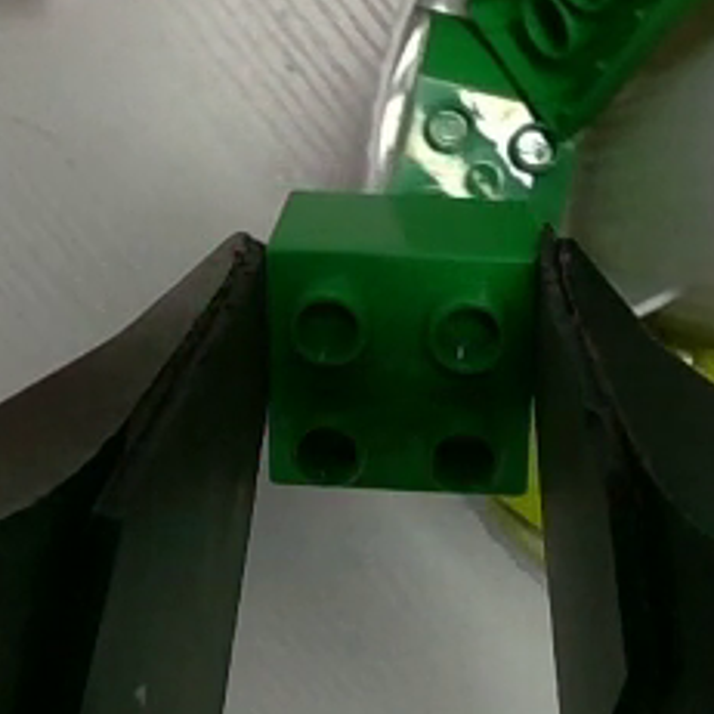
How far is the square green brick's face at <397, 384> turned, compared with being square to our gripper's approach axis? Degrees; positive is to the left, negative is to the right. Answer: 4
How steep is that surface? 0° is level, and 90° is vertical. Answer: 23 deg
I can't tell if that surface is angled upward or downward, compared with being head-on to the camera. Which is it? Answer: Down
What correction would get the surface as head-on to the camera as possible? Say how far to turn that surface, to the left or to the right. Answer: Turn it right by 6 deg
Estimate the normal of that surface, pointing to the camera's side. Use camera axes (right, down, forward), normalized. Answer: x=-0.13, y=0.45, z=-0.88
